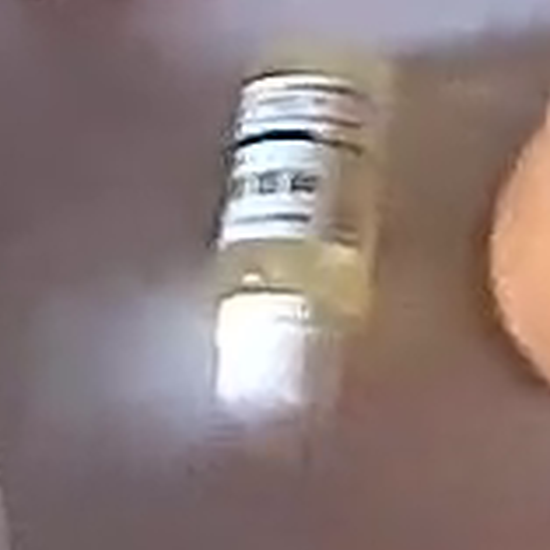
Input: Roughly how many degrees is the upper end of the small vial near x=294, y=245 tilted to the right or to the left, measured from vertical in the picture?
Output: right by 7 degrees
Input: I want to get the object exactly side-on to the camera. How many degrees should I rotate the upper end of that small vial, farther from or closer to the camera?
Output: turn it closer to the camera by 11 degrees
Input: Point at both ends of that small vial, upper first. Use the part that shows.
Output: x=314, y=64 and x=272, y=424
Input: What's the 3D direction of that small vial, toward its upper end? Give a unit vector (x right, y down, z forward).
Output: x=0.10, y=-0.98, z=0.18
